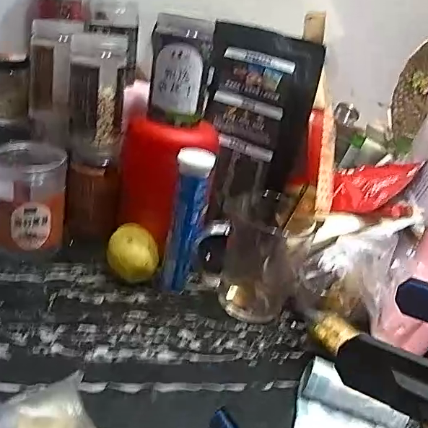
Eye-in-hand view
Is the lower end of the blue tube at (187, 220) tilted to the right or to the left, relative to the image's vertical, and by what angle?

to the left by 11 degrees

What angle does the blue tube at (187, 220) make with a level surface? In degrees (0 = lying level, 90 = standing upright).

88 degrees

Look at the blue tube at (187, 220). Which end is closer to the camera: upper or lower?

the upper end

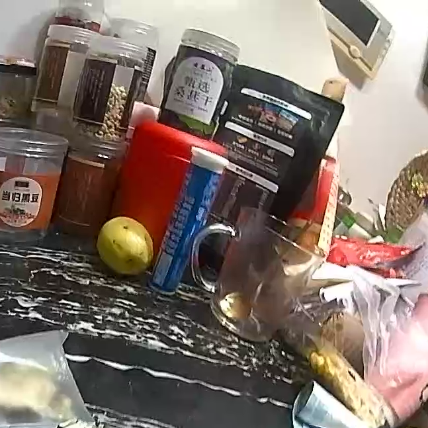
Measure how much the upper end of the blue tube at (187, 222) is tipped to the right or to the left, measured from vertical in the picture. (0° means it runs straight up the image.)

to the right by 21 degrees

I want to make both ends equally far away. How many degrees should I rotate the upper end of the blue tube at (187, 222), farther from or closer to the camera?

turn it farther from the camera by 13 degrees

